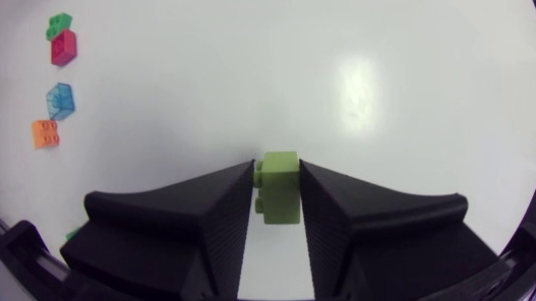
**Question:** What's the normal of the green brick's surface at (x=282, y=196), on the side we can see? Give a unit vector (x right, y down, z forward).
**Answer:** x=-0.03, y=0.40, z=-0.92

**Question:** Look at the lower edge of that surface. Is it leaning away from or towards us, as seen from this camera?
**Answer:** Away

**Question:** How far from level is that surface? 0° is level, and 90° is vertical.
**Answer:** 16 deg

